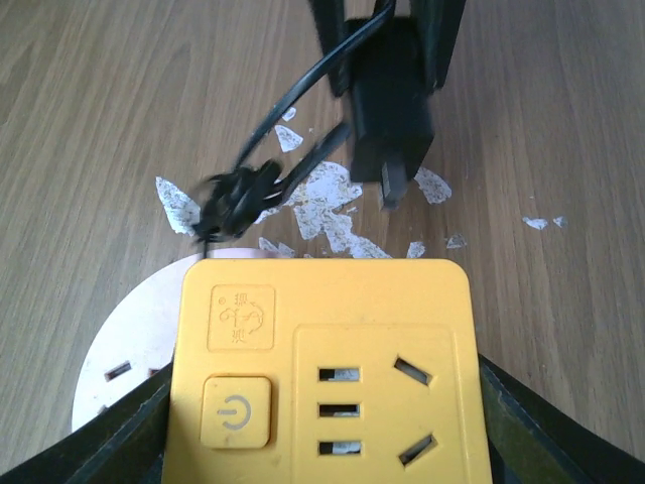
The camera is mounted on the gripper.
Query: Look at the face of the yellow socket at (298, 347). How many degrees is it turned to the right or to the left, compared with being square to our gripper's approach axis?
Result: 2 degrees right
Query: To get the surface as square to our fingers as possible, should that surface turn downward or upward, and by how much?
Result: Turn it 45 degrees down
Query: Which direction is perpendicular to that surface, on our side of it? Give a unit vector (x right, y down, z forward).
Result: (0.02, -0.32, -0.95)
